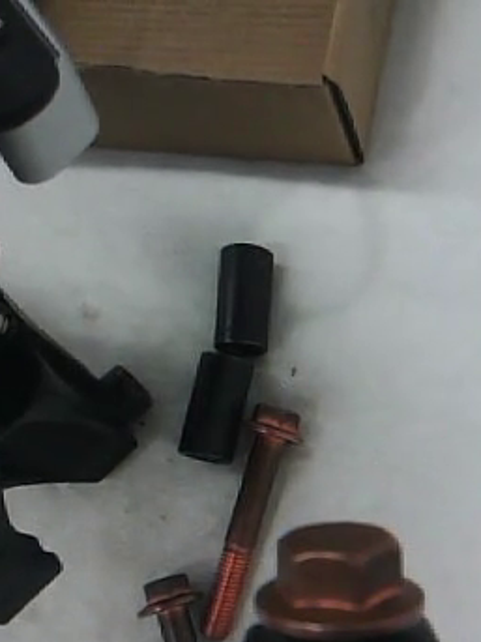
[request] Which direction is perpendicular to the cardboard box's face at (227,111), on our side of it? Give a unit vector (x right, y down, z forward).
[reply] [-0.20, 0.94, -0.29]
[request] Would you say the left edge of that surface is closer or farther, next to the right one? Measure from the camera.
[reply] farther
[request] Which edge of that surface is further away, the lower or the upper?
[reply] lower
